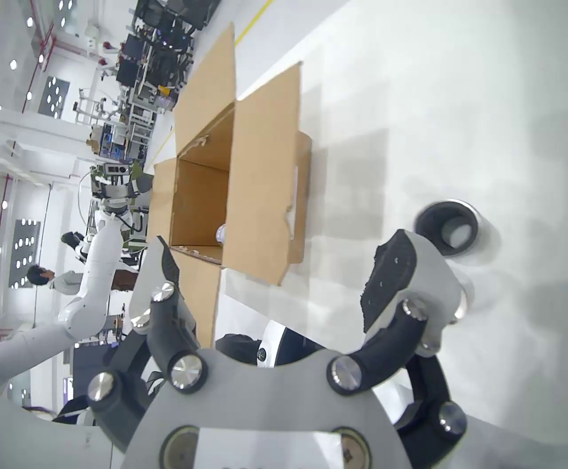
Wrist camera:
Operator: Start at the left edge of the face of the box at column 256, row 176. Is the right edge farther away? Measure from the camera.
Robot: no
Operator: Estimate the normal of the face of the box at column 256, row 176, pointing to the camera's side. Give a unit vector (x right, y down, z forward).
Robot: x=-0.72, y=-0.03, z=-0.69
